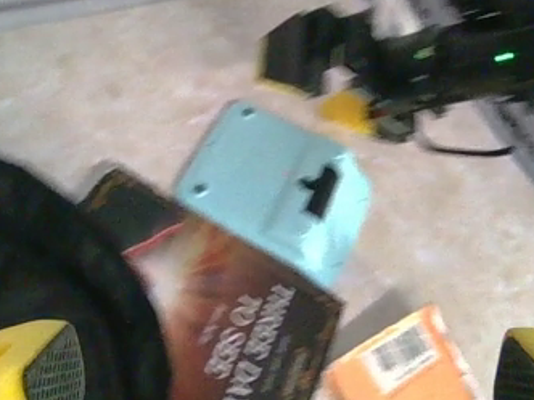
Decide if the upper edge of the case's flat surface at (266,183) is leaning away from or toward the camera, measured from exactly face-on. away
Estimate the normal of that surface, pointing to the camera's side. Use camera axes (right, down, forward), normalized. [0.10, -0.56, -0.82]
